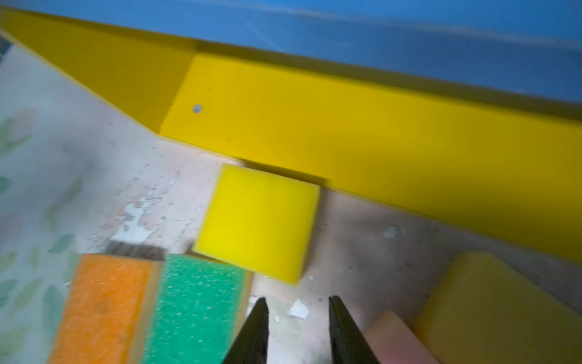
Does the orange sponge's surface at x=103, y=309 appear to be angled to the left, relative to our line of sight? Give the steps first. Normal (right, down, forward): (-0.12, -0.28, -0.95)
Result: Yes
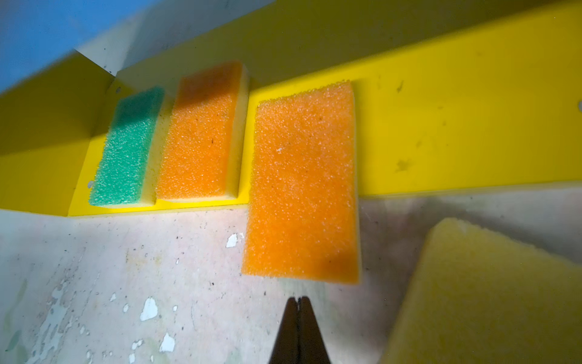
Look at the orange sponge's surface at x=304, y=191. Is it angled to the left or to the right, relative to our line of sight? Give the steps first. Normal (right, down, forward): (-0.36, -0.31, -0.88)
Result: Left
